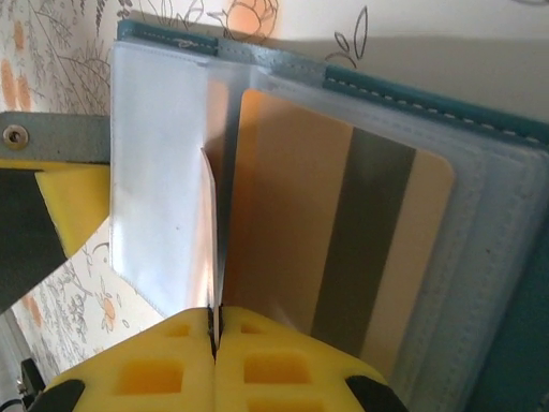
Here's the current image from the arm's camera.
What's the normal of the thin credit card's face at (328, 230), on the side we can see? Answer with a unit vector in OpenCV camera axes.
x=-0.68, y=0.20, z=-0.71

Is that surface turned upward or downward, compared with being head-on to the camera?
downward

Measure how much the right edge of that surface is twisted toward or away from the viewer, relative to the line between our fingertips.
toward the viewer by 51 deg

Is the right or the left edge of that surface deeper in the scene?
the left edge

